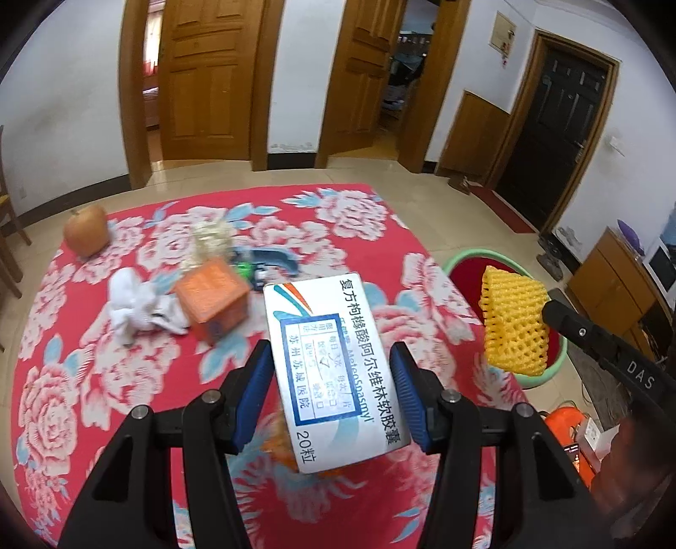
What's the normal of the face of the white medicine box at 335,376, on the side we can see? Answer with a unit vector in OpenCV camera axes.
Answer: x=0.14, y=-0.54, z=-0.83
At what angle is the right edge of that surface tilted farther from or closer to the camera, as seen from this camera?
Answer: Farther from the camera by 8°.
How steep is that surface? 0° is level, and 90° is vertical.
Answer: 12°.
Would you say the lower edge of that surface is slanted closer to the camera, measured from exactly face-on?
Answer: Yes.
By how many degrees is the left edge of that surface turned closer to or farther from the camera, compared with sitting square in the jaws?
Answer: Closer to the camera by 7°.
